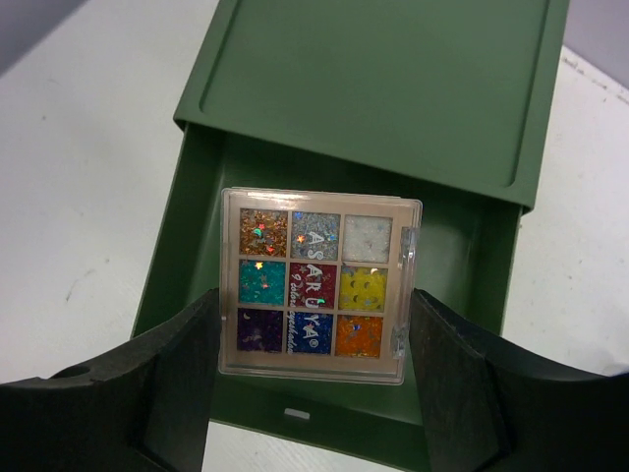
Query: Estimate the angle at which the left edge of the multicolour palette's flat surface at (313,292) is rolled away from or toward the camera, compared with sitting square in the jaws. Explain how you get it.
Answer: Normal (right, down, forward): (-0.05, 0.07, -1.00)
Line between the fingertips: (1.00, -0.01, -0.01)
Result: 3 degrees away
